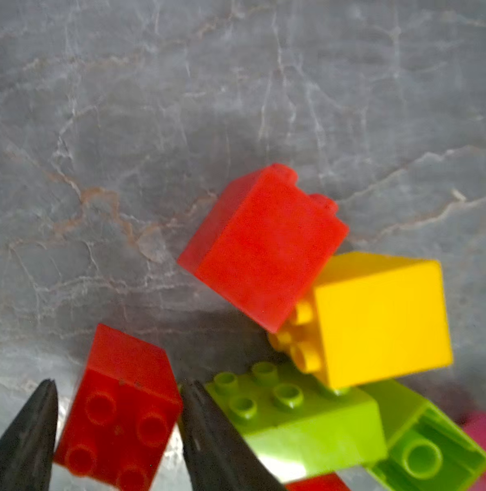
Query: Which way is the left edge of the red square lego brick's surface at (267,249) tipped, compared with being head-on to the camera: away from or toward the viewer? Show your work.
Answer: Normal (right, down, forward): x=0.39, y=0.09, z=-0.92
Result: Toward the viewer
